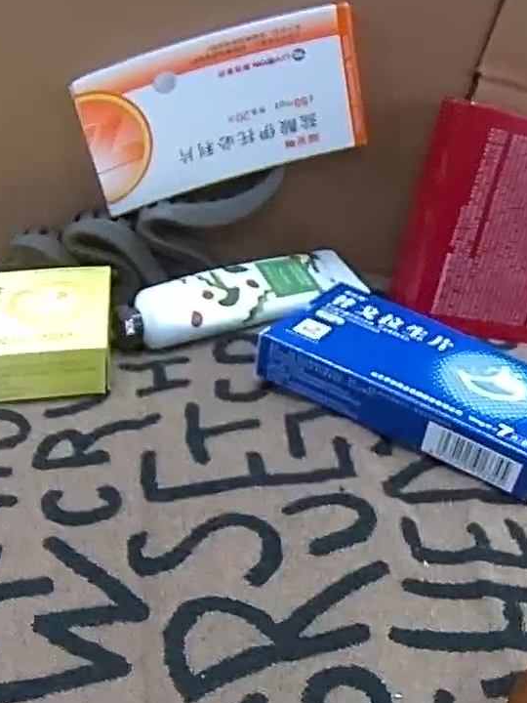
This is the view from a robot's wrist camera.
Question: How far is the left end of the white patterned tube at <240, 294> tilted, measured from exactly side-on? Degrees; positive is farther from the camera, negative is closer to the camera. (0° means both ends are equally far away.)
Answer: -33

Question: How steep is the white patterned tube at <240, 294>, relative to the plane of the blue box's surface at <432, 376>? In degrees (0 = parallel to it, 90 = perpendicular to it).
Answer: 1°.

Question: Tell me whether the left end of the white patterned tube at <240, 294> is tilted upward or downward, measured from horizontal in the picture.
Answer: Down.

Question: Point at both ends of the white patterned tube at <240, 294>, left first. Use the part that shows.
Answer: <122, 331> and <361, 263>

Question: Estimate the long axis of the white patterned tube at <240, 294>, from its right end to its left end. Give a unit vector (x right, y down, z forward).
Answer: [-0.81, 0.26, -0.53]

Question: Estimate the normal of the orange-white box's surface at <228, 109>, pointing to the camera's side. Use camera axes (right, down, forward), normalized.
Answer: [0.09, 0.50, -0.86]

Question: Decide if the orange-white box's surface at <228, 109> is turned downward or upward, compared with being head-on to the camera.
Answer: Down.

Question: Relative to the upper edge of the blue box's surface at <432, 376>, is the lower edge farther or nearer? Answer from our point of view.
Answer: Nearer.

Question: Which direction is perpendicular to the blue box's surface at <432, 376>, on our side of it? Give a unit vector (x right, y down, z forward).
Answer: [0.08, -0.83, -0.55]

